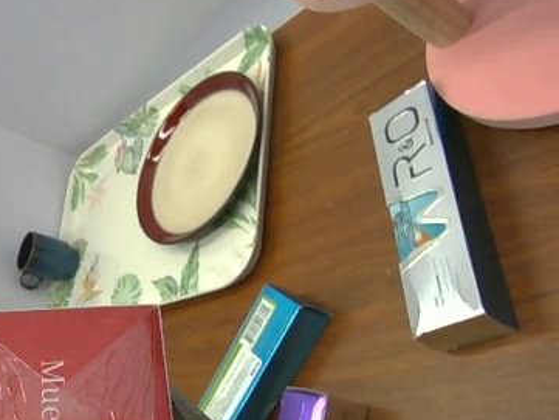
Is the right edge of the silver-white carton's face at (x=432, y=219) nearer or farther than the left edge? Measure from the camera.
nearer

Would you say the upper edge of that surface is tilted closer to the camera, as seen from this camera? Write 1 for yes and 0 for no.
0

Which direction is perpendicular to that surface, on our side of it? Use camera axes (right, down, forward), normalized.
x=-0.69, y=-0.34, z=-0.64

